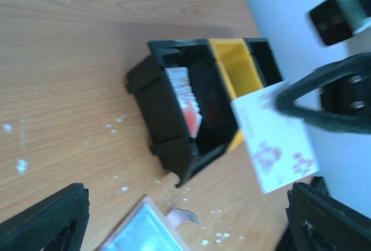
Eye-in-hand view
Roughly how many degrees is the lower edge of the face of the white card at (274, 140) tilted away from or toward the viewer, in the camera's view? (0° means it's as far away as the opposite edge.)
toward the viewer by 4 deg
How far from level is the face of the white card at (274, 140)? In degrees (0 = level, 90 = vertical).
44 deg
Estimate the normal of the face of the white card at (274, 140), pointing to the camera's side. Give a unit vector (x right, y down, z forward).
[0.00, -0.13, -0.99]
